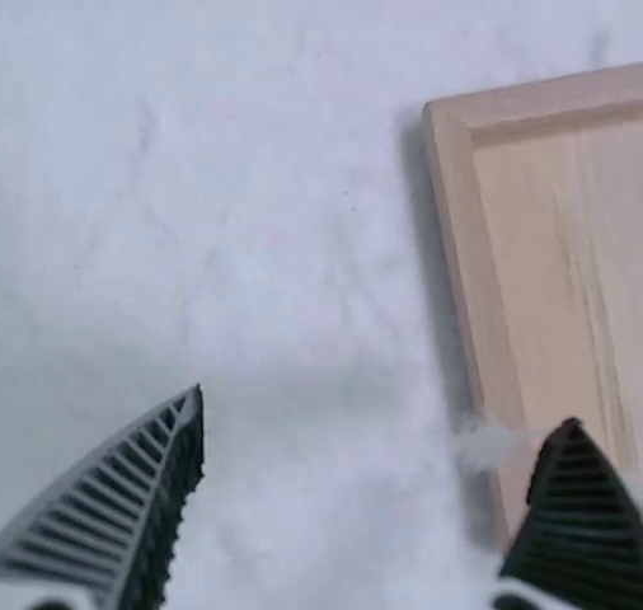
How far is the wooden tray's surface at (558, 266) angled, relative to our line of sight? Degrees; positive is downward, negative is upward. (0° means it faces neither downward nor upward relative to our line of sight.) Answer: -8
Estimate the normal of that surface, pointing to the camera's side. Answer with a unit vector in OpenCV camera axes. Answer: [0.02, -0.08, -1.00]
